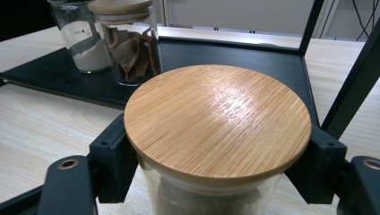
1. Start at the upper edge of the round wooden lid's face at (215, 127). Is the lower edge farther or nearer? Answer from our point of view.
Nearer
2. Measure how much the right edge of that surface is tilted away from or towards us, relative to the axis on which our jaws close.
2° towards us
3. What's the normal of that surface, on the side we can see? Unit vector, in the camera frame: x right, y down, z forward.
[-0.02, -0.80, -0.60]
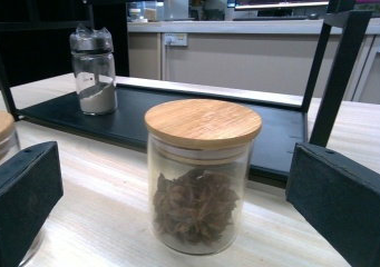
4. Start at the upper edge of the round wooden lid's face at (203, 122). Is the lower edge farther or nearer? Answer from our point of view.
Nearer
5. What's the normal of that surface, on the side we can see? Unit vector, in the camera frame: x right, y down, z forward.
[0.04, -0.90, -0.43]
